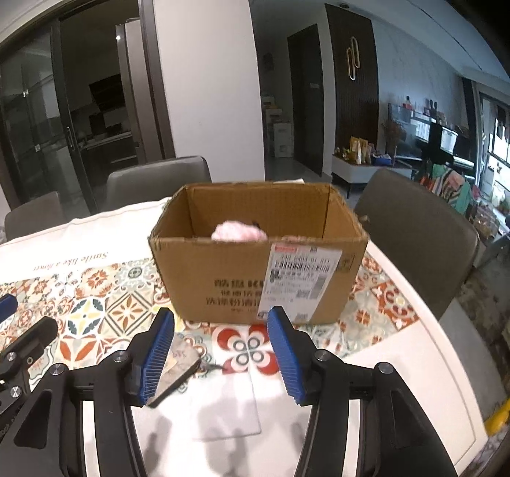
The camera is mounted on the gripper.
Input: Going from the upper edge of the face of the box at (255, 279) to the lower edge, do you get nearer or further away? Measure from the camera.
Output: further away
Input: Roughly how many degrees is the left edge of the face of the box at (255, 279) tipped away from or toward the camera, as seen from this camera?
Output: away from the camera by 3 degrees
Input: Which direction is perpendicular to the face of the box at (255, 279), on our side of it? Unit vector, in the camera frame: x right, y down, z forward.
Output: (-0.02, 0.59, -0.81)
